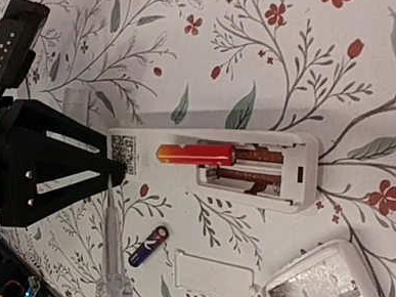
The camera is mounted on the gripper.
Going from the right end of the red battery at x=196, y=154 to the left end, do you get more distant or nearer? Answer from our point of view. more distant
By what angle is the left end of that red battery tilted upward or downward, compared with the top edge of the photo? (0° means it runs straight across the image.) 1 deg up
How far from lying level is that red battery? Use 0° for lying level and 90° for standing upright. 13 deg
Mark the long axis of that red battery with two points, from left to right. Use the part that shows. x=157, y=154 and x=235, y=155
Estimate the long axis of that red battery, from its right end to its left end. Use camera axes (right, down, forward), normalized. [-0.89, 0.00, 0.46]
